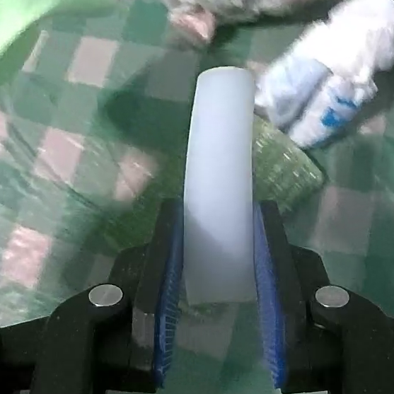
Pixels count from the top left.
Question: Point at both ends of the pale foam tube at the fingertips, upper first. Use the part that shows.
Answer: [225, 67] and [214, 305]

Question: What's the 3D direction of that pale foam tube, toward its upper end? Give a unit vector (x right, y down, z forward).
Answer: [0.06, -0.98, 0.20]

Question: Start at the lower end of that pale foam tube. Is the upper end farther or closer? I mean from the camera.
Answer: farther

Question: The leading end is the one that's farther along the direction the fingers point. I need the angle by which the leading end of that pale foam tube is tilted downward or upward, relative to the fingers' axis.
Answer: 51° up

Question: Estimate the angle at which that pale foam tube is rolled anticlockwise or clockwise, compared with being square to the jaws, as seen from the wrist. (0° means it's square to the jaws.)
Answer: 3° clockwise

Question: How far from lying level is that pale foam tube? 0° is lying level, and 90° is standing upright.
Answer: 5°

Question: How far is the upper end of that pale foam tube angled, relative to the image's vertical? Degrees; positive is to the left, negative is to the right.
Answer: -3

